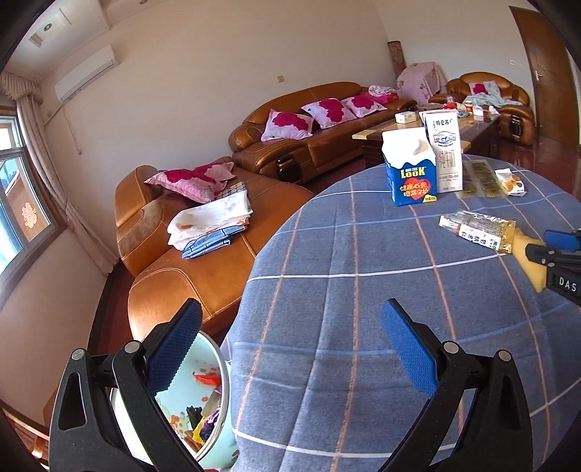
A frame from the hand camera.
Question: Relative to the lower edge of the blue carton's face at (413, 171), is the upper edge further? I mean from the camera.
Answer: nope

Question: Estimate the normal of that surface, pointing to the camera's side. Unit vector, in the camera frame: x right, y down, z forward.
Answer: (-0.20, 0.59, -0.78)

